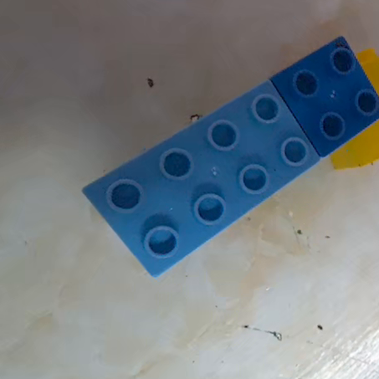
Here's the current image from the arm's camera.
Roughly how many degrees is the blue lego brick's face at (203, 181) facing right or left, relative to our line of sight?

11° right

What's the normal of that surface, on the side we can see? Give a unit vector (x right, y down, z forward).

(0.17, -0.01, -0.99)

